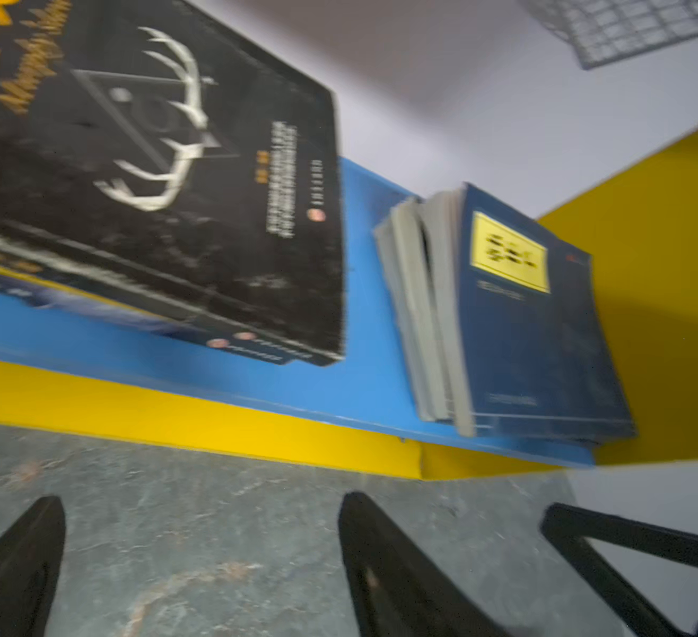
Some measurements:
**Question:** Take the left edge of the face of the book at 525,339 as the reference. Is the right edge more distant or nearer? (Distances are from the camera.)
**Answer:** more distant

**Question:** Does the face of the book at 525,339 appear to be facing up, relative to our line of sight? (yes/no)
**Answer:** yes

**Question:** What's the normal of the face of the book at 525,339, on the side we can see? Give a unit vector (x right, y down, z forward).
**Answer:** [0.73, -0.19, -0.65]

